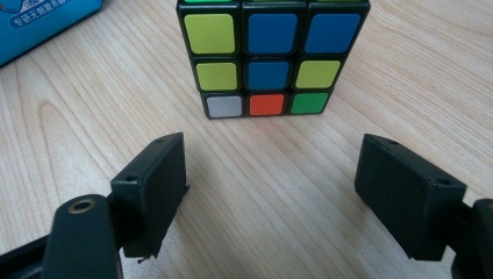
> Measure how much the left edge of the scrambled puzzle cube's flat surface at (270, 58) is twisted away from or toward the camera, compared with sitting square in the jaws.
2° toward.
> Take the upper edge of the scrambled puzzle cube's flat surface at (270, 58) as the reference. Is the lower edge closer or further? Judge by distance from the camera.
Further.
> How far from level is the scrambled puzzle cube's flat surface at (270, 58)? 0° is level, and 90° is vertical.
89°.
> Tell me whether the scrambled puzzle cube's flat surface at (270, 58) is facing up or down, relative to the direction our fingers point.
Down.
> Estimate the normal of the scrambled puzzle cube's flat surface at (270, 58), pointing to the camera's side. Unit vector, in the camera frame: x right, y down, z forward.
[0.03, 0.87, -0.50]
